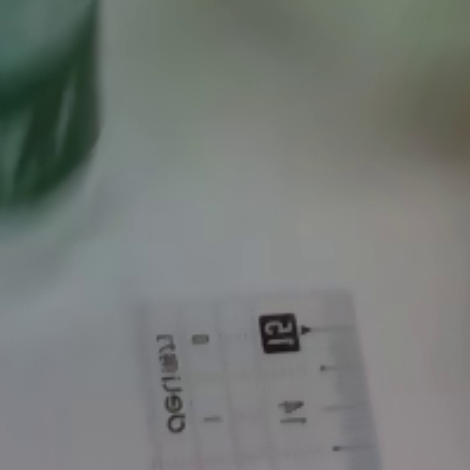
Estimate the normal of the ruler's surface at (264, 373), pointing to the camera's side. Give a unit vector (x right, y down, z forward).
[0.07, -0.54, -0.84]
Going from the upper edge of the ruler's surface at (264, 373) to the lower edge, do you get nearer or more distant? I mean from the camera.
nearer
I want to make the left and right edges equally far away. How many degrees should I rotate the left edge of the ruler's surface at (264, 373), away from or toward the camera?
turn it 6° away from the camera
